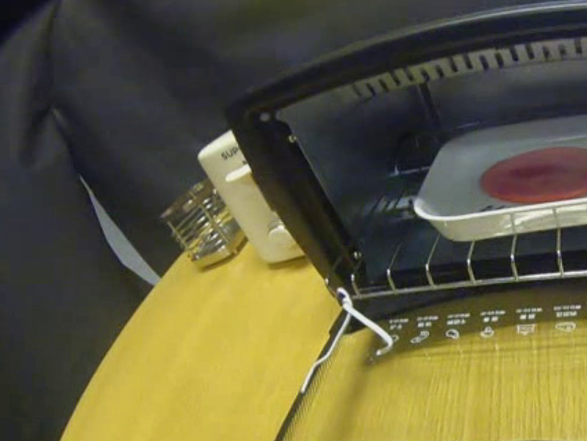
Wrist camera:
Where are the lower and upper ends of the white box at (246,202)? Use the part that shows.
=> (286,264) and (211,139)
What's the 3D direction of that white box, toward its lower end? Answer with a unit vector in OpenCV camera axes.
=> (0.46, 0.83, 0.30)
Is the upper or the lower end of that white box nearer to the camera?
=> upper
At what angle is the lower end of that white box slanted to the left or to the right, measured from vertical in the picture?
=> right by 31 degrees
